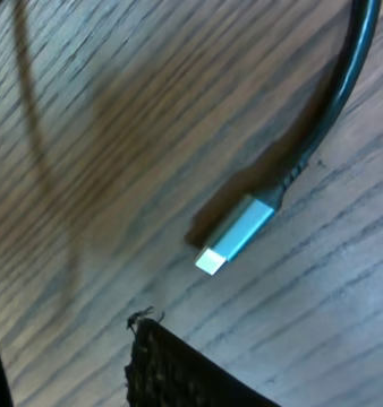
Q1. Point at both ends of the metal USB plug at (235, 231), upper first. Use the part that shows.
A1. (271, 190) and (201, 269)

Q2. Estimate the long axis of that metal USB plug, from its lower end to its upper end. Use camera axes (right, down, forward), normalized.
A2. (0.59, -0.80, -0.11)

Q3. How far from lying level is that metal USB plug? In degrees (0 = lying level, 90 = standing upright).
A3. 5°

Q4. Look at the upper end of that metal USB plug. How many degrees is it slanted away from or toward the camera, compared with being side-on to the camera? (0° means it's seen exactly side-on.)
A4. toward the camera by 6°

